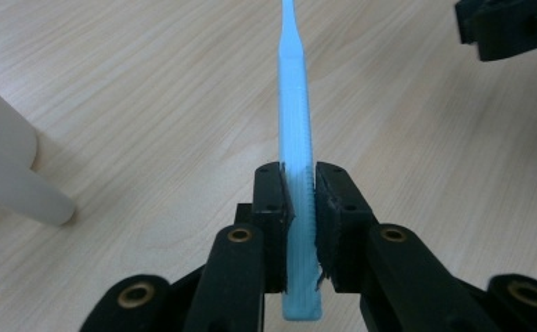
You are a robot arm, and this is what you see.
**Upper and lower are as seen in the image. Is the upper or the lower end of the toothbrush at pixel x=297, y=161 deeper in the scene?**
the upper end

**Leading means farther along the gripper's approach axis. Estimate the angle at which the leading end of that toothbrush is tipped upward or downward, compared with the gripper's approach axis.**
upward by 53 deg

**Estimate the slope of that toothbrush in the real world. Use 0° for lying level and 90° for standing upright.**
7 deg

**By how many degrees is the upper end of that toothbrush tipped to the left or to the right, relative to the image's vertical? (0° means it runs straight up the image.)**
to the left by 3 deg

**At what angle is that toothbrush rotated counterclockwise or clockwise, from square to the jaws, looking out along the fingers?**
counterclockwise by 2 deg

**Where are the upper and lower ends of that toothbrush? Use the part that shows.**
x=287, y=0 and x=305, y=320

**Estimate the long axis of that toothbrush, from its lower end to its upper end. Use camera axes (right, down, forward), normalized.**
x=-0.02, y=-0.95, z=0.32

